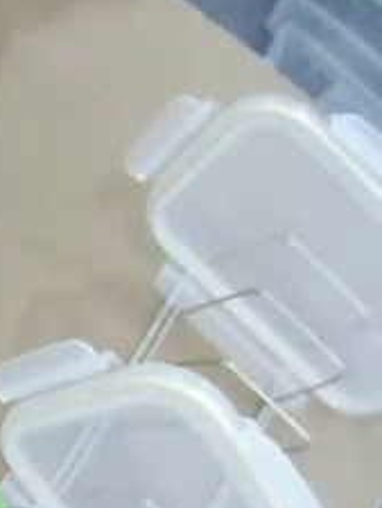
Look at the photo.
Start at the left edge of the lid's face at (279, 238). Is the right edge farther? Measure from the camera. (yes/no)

no

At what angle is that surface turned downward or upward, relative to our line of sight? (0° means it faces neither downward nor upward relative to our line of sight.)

47 deg down

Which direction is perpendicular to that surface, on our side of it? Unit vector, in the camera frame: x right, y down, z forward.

(-0.38, 0.71, -0.60)

